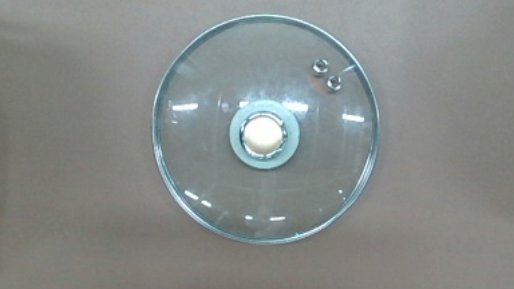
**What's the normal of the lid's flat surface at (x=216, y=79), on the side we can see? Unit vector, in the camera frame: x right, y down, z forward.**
(-0.05, 0.07, -1.00)

